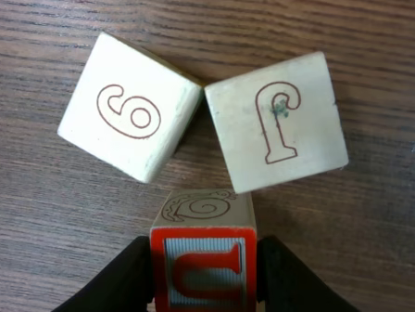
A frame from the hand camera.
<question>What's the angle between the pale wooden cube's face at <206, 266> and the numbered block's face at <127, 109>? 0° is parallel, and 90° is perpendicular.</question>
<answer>2 degrees.</answer>
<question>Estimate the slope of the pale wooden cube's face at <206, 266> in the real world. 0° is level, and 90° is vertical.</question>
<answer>3 degrees.</answer>
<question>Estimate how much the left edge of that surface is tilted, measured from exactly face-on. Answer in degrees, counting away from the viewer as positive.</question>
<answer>7</answer>
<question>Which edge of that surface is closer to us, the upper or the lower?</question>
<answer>The upper edge.</answer>
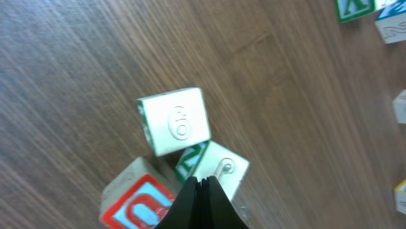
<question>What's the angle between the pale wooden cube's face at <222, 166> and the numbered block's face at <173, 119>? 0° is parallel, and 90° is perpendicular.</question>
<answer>1 degree.</answer>
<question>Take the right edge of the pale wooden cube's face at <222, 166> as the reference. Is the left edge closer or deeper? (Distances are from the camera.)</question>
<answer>Closer.</answer>
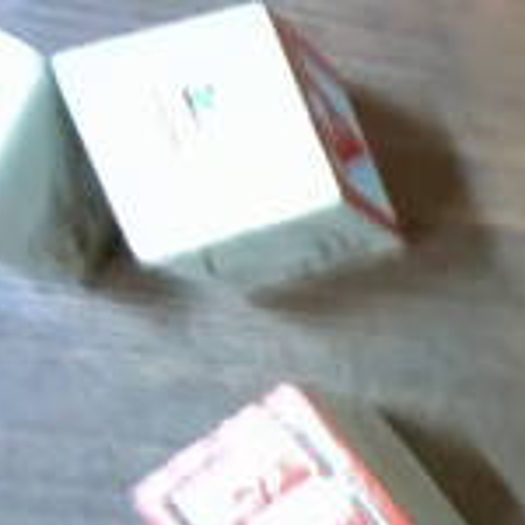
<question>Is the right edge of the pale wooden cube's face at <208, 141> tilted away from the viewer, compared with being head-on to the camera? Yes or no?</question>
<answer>No.</answer>
